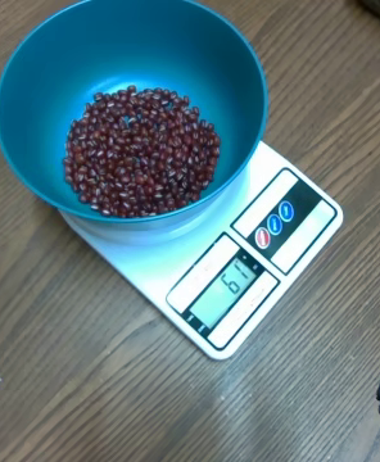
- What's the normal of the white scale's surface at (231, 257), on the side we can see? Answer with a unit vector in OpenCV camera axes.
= (0.07, -0.25, -0.97)
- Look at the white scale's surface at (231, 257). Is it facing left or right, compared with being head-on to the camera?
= right
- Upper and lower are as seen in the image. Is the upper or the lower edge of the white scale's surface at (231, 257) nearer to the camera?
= the lower edge
